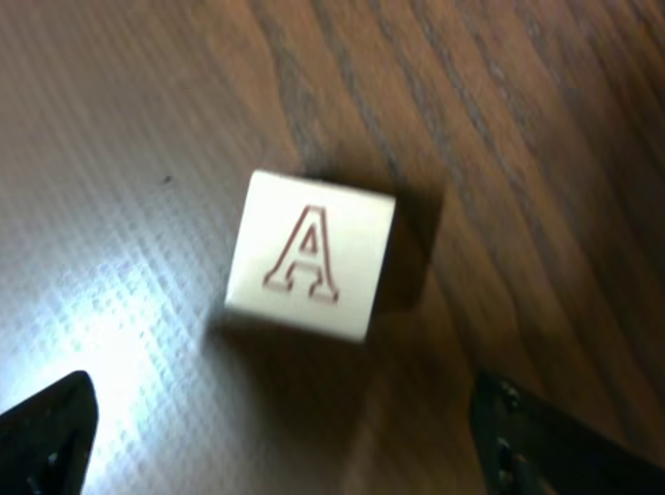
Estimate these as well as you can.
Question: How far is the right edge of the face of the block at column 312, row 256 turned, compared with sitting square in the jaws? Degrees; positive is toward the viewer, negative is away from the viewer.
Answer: 6

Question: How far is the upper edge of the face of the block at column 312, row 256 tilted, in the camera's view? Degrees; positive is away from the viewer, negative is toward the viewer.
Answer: -4

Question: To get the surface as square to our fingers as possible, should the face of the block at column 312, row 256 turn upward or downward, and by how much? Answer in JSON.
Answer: {"turn": "down", "degrees": 22}

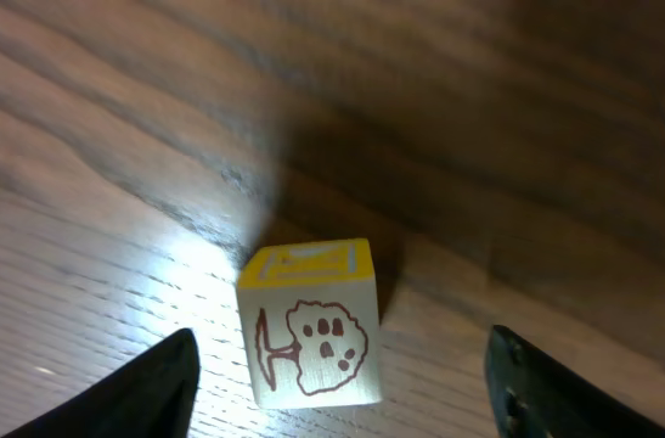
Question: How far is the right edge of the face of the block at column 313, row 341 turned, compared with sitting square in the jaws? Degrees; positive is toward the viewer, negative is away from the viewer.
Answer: 2

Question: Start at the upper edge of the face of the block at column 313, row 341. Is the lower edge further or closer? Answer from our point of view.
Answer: further

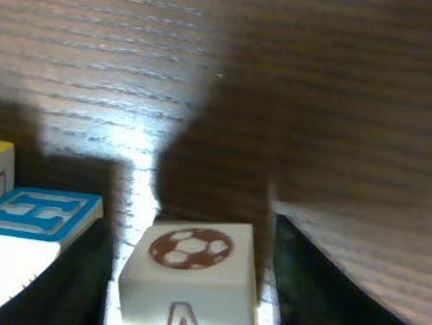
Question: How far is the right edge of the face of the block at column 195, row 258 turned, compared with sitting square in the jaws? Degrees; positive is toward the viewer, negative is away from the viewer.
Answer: 0

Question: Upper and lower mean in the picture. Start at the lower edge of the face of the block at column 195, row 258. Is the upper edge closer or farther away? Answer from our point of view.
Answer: farther away

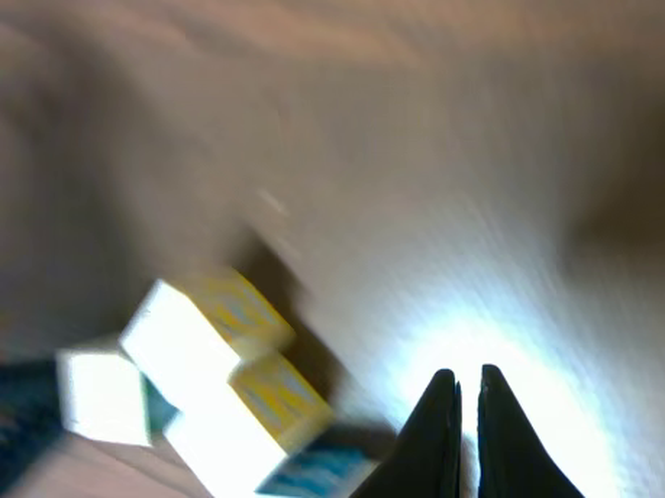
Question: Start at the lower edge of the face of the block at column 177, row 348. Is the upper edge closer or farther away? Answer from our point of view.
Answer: closer

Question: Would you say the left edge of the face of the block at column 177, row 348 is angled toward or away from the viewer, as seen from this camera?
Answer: away

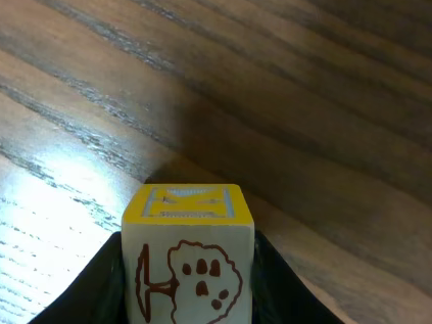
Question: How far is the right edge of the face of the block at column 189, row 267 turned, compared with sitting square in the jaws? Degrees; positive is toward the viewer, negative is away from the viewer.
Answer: 0

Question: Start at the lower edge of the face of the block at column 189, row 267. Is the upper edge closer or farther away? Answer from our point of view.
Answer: closer

